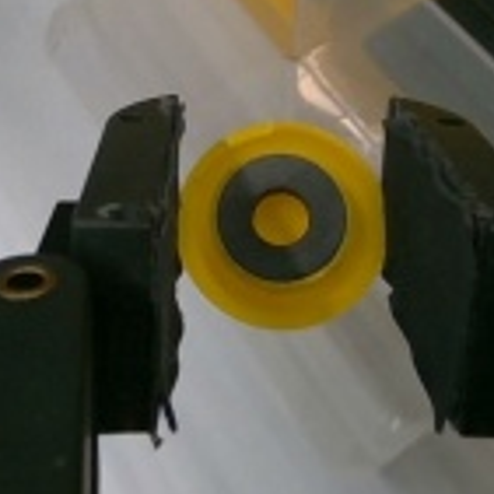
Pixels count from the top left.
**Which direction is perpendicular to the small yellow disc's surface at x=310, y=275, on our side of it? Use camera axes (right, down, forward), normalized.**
x=0.04, y=-0.01, z=-1.00

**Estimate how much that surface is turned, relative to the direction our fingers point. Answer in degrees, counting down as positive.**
-29

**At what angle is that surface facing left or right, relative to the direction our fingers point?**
1 deg left

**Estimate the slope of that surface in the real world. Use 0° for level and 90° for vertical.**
19 deg

